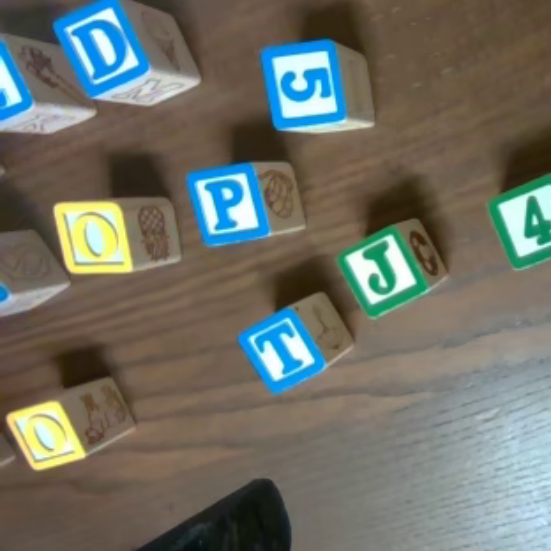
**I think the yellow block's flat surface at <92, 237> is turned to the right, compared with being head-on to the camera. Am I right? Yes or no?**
no

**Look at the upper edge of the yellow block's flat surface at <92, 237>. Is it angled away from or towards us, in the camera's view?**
towards

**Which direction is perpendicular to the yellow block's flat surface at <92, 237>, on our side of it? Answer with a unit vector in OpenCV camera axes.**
[-0.49, 0.19, -0.85]

